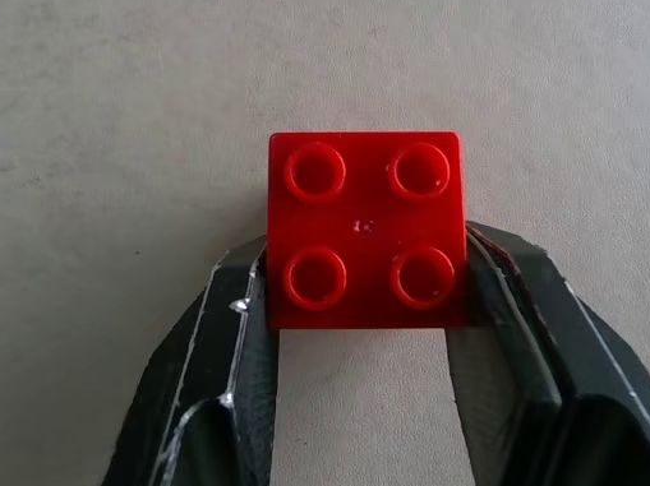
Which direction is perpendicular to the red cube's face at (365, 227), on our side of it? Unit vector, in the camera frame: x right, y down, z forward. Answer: (-0.07, 0.00, -1.00)
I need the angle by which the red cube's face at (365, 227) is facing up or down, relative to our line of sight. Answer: 2° up
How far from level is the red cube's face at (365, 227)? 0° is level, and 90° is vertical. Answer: 11°
